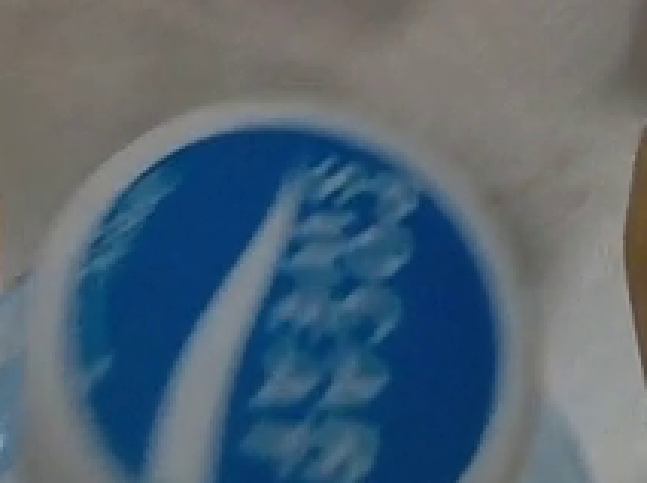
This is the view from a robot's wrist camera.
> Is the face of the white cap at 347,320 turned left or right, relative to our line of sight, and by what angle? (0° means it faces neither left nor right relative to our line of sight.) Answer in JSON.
{"direction": "right", "degrees": 14}
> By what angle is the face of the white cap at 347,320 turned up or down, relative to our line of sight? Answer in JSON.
{"direction": "up", "degrees": 17}
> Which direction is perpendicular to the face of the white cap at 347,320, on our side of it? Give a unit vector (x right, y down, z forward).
[0.21, -0.33, -0.92]
